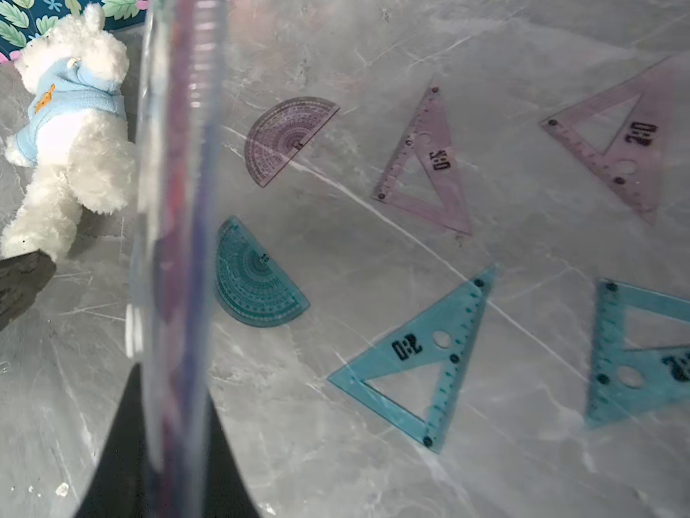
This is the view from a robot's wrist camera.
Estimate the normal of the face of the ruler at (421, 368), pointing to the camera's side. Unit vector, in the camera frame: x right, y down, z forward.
[-0.11, -0.29, -0.95]
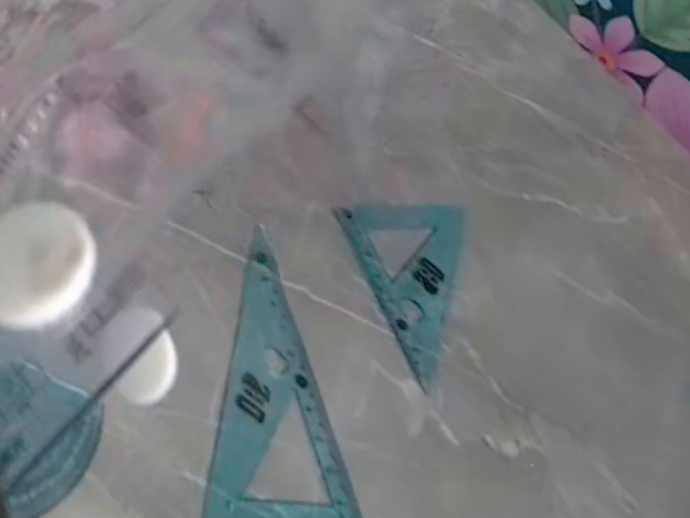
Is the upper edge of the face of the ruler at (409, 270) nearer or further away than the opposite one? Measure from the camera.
Further away
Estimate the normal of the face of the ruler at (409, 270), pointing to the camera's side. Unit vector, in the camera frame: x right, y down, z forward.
[0.55, -0.49, -0.68]
